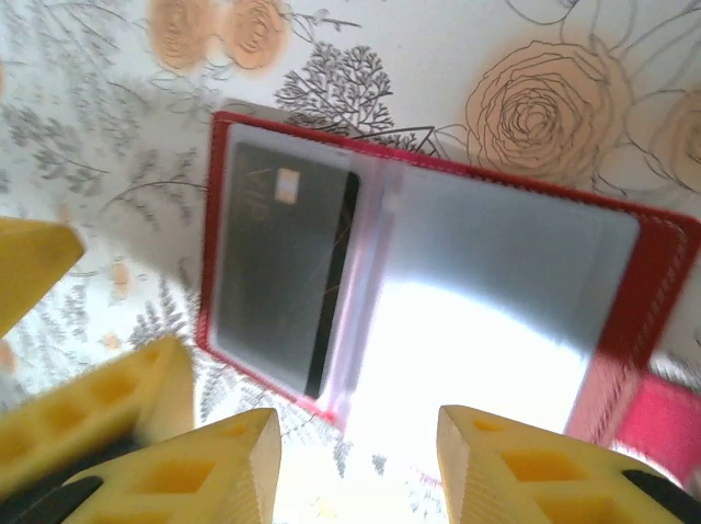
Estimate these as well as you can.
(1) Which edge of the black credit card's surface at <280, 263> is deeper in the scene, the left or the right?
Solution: Left.
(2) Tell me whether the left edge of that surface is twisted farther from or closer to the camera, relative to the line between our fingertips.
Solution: Farther.
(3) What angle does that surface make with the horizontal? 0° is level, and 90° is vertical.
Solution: 1°.
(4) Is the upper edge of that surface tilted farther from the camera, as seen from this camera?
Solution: No.
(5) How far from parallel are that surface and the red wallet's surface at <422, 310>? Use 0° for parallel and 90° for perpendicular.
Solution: 5°.
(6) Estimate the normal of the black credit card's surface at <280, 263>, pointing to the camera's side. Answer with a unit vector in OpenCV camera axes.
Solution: x=-0.51, y=0.19, z=-0.84
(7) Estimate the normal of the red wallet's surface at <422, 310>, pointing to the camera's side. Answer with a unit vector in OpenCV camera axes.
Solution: x=-0.44, y=0.21, z=-0.87
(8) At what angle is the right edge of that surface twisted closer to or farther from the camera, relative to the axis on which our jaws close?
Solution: Closer by 26°.
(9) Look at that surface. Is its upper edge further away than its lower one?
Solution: No.
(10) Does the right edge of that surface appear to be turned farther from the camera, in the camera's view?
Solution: No.
